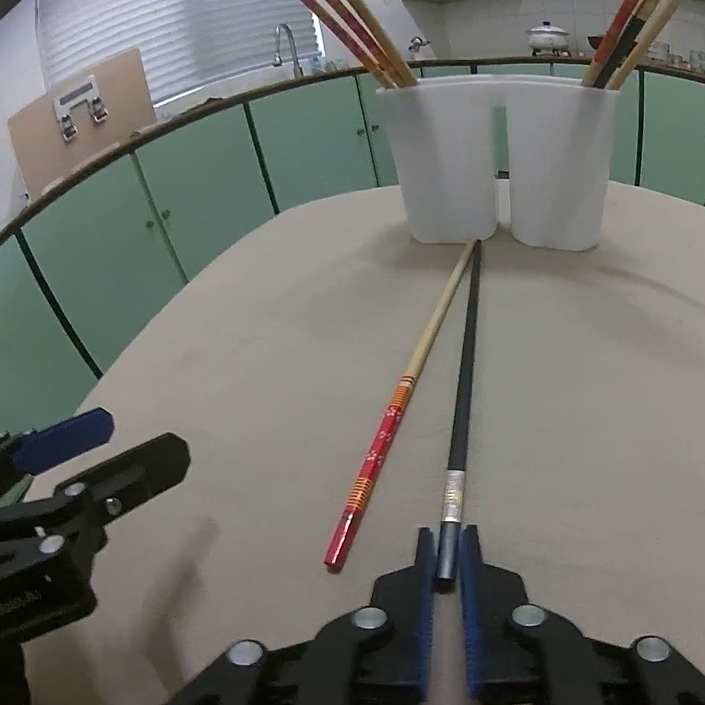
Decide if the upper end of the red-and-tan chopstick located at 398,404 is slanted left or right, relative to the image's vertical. Right
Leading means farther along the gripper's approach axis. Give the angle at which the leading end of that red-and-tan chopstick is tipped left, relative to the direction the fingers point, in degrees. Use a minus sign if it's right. -17
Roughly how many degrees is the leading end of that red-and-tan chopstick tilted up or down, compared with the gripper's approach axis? 37° up
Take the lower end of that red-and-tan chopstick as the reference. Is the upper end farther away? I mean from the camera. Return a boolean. True
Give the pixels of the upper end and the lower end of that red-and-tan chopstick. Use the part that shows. 473,241 and 330,570
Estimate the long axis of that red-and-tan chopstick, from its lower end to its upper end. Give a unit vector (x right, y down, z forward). x=0.39, y=-0.63, z=0.67
